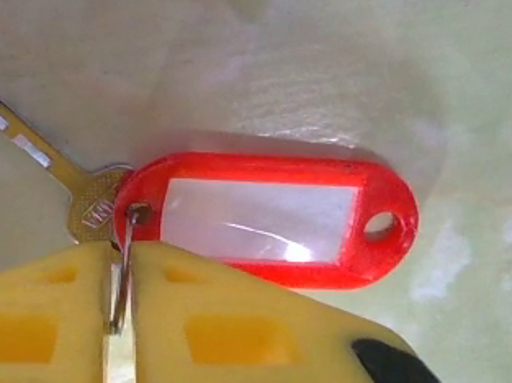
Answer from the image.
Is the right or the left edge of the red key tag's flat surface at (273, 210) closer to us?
The left edge.
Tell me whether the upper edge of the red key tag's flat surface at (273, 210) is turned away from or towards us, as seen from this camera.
Towards us.
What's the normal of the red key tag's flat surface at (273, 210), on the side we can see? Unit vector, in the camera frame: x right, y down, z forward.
[0.23, 0.43, -0.87]
